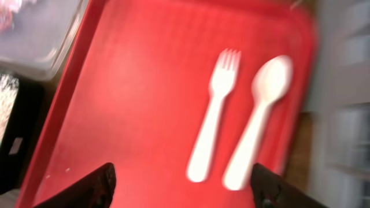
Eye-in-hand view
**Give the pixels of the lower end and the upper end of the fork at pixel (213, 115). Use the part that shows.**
(194, 181) and (231, 49)

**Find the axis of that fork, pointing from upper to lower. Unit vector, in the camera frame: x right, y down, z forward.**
(-0.28, 0.96, -0.07)

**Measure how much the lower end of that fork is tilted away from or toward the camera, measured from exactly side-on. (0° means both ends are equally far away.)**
Toward by 3 deg

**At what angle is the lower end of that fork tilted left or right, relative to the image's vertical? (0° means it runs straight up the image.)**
Left by 16 deg

